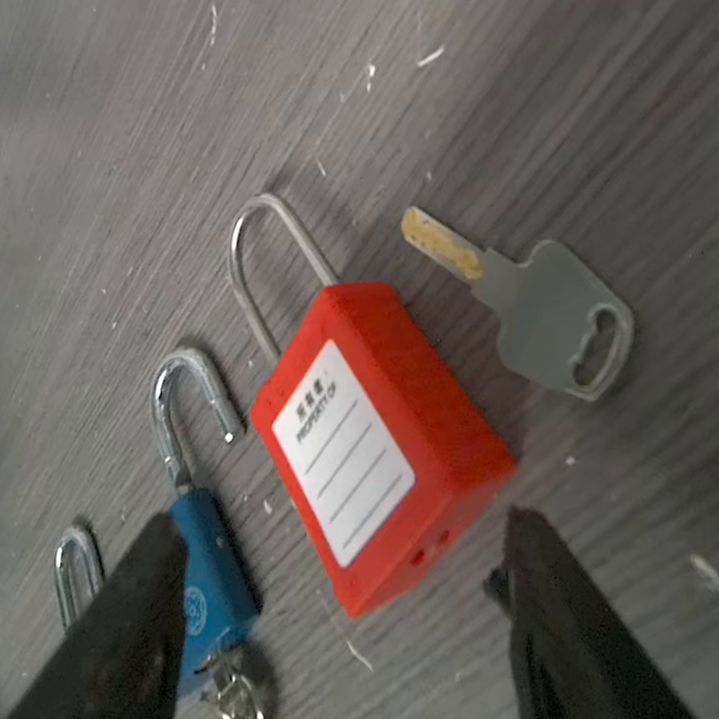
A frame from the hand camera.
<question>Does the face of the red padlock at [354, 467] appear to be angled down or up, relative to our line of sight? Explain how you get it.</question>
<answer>Normal (right, down, forward): (-0.70, 0.10, -0.70)
Result: Down.</answer>
